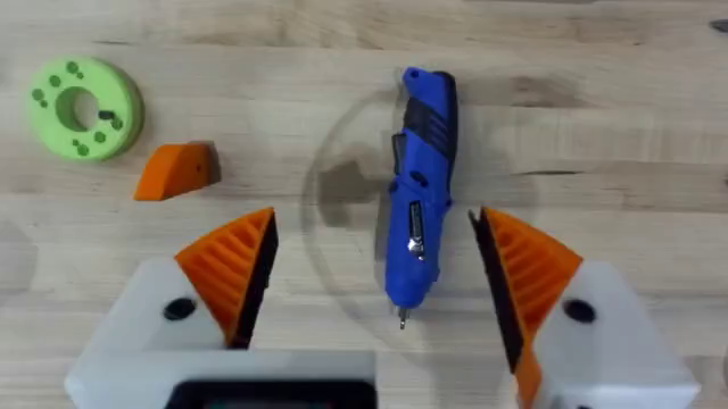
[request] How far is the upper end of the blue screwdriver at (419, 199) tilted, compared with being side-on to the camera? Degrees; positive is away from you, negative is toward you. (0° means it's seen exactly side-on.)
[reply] -4
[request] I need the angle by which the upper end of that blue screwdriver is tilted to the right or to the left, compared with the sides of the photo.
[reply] 8 deg to the right
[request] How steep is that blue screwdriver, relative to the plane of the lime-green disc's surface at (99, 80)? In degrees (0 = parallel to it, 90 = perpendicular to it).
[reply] 3 deg
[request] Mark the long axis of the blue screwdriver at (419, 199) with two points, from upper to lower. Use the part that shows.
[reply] (437, 69) and (400, 328)
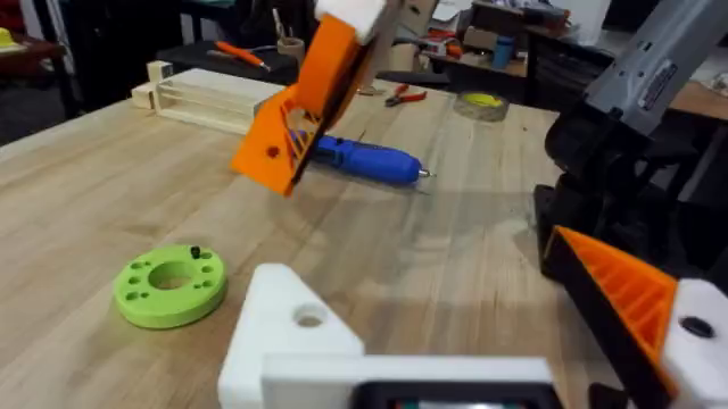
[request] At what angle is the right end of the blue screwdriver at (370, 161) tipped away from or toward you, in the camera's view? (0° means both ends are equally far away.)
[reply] 17 deg toward me
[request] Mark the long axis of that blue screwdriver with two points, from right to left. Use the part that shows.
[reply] (426, 175) and (314, 148)
